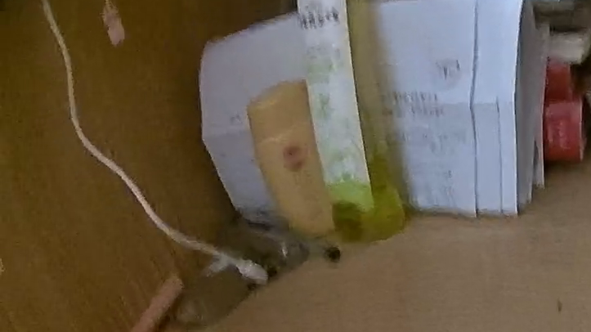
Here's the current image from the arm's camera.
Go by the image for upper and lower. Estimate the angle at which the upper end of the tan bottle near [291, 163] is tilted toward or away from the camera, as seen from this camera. 16° toward
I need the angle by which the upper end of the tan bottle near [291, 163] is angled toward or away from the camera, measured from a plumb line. 0°
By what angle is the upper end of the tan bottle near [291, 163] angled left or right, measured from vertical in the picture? 15° left
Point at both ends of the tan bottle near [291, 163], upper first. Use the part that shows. [273, 86] and [315, 240]
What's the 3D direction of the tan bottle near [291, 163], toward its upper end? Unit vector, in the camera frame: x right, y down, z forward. (-0.33, -0.91, -0.27)
